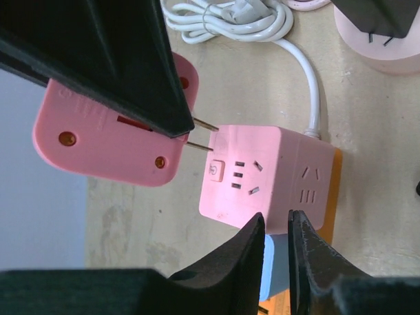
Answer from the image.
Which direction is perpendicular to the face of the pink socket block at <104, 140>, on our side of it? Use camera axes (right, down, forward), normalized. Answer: (0.42, 0.07, -0.90)
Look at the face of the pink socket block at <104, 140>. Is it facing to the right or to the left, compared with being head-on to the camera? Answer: right
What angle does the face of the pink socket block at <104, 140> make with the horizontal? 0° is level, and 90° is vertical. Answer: 78 deg
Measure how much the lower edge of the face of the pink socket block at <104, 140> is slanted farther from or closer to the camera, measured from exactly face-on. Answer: 1 deg farther
